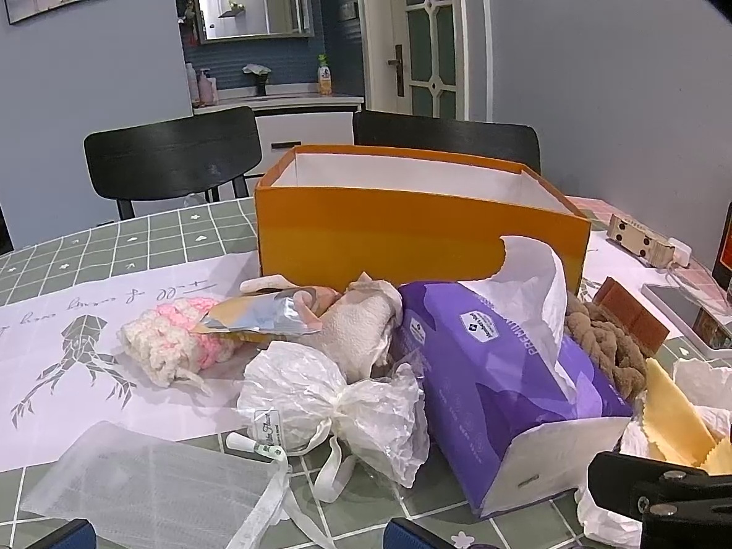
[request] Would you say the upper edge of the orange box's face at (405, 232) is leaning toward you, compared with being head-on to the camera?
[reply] Yes
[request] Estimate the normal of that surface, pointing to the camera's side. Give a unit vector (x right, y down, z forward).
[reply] (-0.03, 0.40, -0.91)
